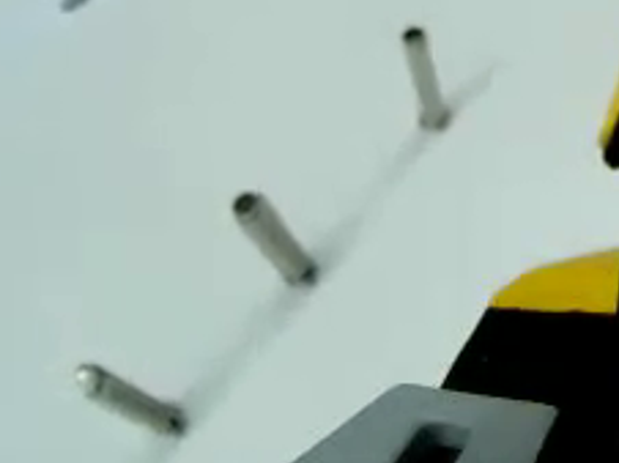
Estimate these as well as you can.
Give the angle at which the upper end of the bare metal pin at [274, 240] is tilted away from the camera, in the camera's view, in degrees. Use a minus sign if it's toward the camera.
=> -52
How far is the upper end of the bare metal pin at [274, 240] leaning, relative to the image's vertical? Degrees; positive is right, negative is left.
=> -39
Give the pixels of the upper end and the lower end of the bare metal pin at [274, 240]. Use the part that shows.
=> [240, 195] and [310, 283]
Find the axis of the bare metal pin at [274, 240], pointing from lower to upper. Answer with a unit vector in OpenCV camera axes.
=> (-0.35, -0.49, -0.80)
